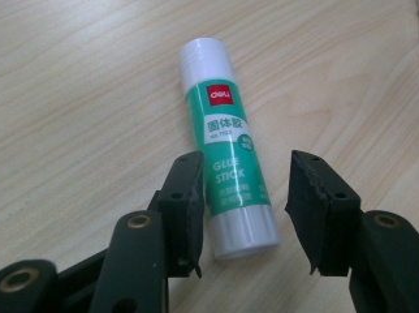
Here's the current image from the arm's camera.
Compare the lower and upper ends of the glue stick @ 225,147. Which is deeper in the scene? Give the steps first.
Ends: lower 251,254; upper 198,39
Axis, upper to lower (right, down, forward): (0.20, 0.91, -0.35)
Result: Upper.
